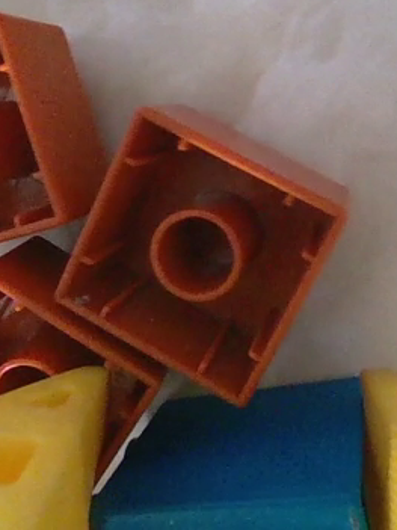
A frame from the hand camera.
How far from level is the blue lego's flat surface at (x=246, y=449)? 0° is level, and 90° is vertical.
90 degrees
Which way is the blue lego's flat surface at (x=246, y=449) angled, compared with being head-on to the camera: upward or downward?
Upward
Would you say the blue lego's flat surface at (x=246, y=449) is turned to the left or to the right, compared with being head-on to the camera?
To the left
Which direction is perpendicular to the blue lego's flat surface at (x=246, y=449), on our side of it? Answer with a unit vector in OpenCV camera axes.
(-0.16, -0.96, -0.23)
